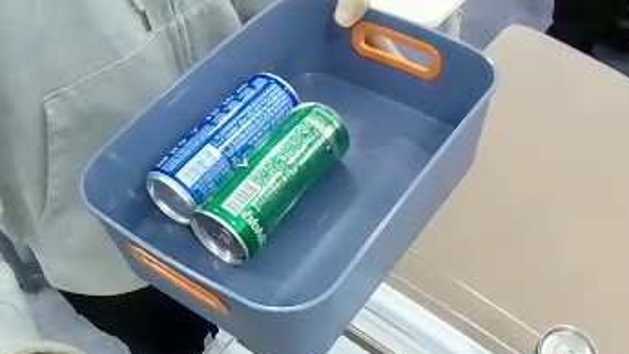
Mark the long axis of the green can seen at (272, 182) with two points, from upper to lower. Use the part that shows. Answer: (336, 113) and (210, 251)
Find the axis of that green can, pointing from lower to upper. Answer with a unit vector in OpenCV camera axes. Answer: x=0.55, y=-0.63, z=0.55
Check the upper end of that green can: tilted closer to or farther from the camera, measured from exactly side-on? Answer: farther from the camera
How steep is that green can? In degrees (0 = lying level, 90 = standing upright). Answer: 1°
